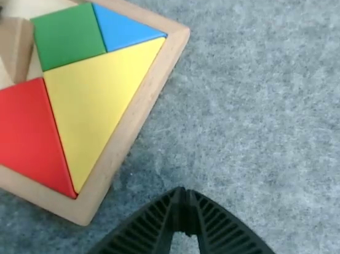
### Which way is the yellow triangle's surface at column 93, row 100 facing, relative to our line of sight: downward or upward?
up

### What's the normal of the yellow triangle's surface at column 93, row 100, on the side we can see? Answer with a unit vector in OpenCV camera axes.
[-0.05, -0.29, -0.96]

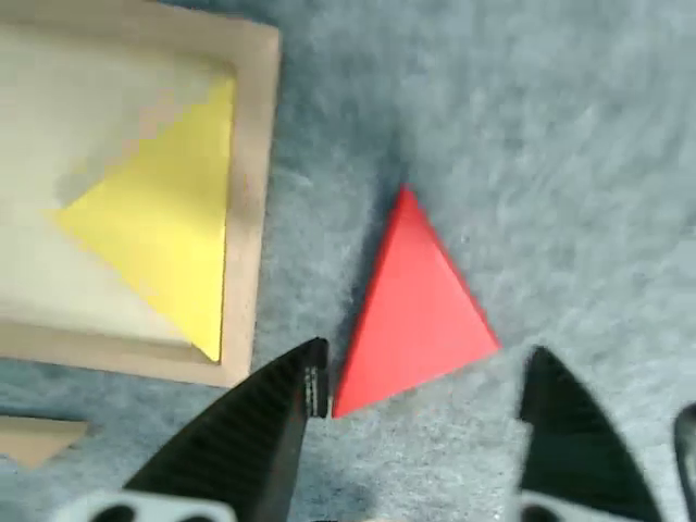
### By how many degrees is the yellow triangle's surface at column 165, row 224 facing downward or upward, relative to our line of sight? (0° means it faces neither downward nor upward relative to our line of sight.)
down by 28 degrees

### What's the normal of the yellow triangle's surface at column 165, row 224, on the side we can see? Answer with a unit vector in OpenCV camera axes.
[-0.01, 0.50, -0.87]

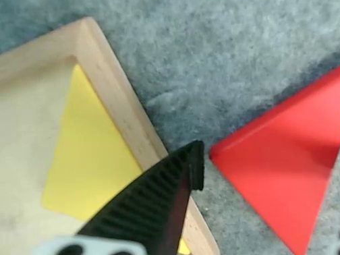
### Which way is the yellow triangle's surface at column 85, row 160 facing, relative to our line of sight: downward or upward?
down

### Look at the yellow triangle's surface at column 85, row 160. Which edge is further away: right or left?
left

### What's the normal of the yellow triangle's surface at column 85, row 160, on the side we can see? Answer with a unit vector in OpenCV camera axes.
[-0.17, 0.47, -0.87]

